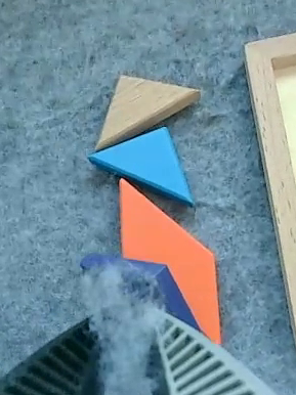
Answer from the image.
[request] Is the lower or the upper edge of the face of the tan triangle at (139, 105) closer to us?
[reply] the lower edge
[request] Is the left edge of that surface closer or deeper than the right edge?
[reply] deeper
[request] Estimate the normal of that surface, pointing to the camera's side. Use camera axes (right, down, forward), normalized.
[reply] [-0.15, -0.30, -0.94]
